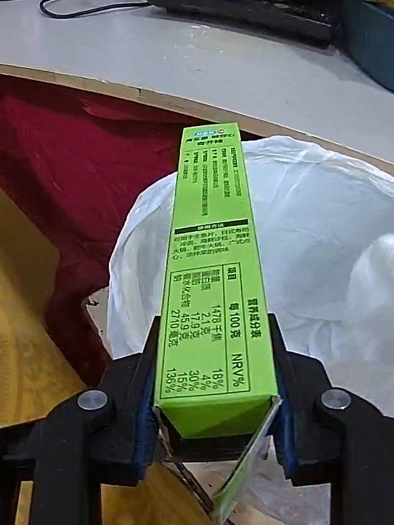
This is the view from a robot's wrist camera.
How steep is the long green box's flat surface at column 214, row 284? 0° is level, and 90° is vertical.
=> 15°
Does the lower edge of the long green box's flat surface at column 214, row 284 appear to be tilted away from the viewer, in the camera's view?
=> no
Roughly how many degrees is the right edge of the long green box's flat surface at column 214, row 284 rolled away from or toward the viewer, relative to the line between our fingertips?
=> 10° toward
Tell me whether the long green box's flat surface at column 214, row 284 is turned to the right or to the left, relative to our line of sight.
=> left
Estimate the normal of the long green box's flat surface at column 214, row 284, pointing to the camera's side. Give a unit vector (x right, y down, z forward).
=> [-0.18, -0.71, -0.68]
